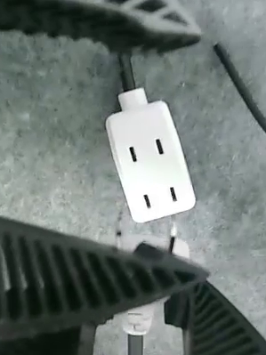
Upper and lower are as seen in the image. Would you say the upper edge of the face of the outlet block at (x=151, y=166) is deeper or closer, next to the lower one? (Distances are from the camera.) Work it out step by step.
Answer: Normal (right, down, forward): [-0.02, 0.18, -0.98]
Result: Closer
